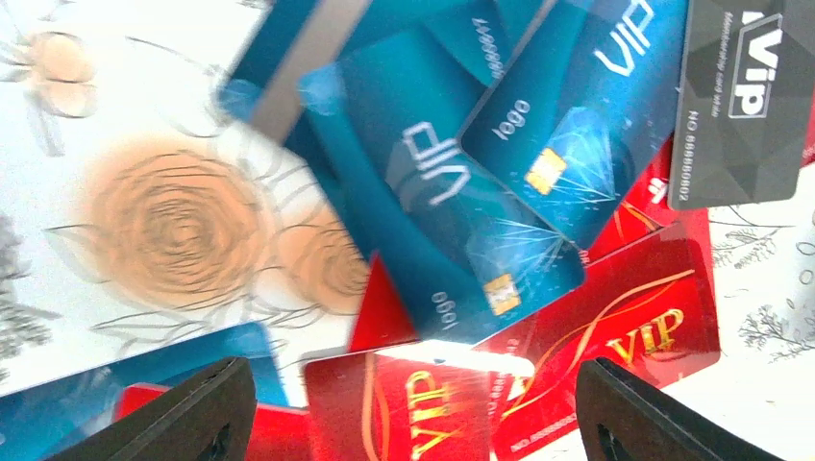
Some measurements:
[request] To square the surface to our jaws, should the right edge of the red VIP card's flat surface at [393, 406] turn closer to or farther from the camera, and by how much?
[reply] Turn it 14° closer to the camera.
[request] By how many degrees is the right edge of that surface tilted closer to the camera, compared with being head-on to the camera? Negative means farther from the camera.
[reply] -13
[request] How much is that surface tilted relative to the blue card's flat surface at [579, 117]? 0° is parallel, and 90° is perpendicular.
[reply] 1°.
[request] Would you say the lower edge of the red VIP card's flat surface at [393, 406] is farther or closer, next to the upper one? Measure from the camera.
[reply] Farther.
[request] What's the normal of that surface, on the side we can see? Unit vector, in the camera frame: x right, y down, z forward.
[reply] [0.22, 0.18, -0.96]
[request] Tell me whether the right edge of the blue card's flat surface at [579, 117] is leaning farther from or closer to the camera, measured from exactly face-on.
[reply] Farther.
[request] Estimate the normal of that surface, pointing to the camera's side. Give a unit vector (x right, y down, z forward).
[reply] [0.24, 0.19, -0.95]
